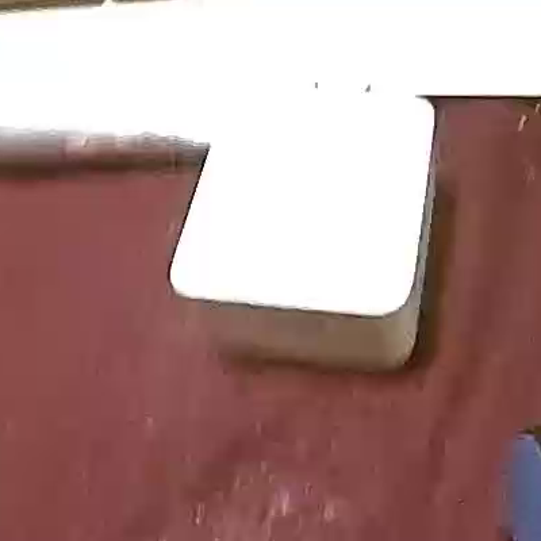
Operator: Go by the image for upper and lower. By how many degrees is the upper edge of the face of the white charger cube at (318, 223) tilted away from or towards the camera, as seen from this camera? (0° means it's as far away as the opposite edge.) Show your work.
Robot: Normal (right, down, forward): x=-0.18, y=-0.51, z=-0.84
Result: 34° away
